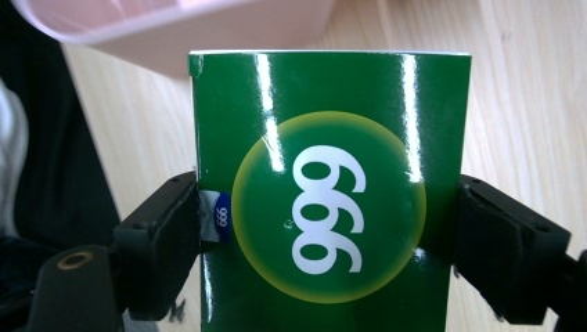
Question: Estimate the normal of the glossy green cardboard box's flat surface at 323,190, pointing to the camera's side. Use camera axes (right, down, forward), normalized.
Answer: x=-0.03, y=0.14, z=-0.99

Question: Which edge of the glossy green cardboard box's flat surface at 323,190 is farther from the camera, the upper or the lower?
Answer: The lower edge.

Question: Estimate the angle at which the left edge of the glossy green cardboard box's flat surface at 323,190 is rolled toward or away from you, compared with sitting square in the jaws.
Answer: Away from me by 2 degrees.

